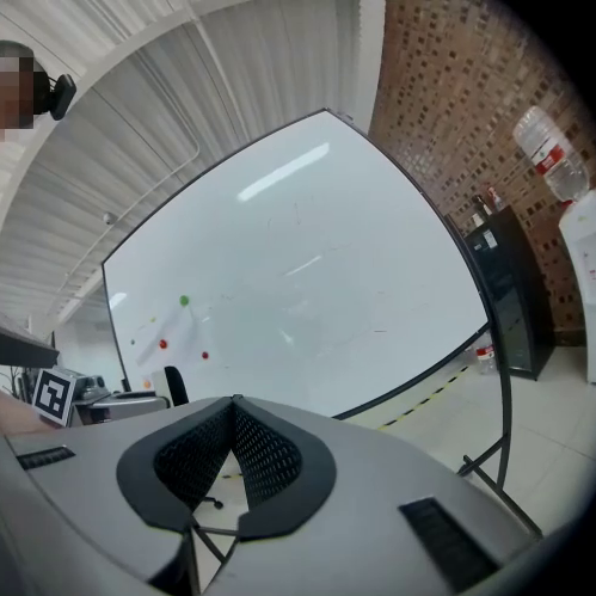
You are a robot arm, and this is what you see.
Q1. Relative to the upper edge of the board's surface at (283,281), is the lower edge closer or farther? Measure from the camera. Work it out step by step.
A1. Normal (right, down, forward): (-0.03, -0.13, -0.99)
Result: closer

